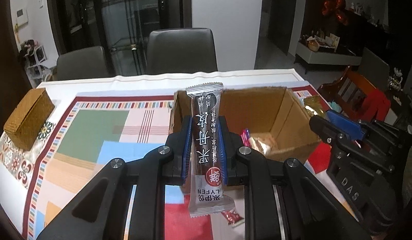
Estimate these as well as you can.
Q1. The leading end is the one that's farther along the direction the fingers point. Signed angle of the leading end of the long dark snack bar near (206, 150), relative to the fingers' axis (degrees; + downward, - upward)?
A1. -42

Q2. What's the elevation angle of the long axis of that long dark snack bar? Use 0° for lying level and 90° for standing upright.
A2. 25°

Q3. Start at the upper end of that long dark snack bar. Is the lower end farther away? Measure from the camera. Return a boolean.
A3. false

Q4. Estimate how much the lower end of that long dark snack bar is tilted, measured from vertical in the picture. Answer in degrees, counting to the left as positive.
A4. -1

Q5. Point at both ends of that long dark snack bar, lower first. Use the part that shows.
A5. (206, 216) and (205, 82)

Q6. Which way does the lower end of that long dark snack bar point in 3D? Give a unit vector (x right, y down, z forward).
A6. (0.01, 0.95, -0.31)

